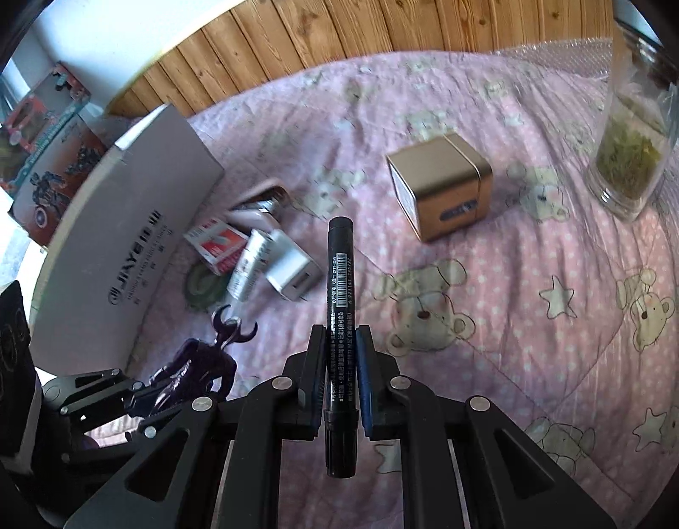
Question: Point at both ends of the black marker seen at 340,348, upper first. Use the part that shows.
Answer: 340,216 and 340,478

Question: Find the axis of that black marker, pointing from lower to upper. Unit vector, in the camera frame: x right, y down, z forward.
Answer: [0.00, -0.89, 0.46]

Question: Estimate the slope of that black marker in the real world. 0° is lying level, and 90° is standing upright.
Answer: 2°

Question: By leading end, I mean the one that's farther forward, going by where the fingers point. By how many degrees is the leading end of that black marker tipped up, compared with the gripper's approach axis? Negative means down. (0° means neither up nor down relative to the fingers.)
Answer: 48

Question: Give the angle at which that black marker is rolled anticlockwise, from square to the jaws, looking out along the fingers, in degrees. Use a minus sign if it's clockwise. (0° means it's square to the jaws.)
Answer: 0

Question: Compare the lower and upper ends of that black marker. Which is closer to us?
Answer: the lower end

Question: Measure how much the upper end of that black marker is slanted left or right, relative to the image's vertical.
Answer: 0°

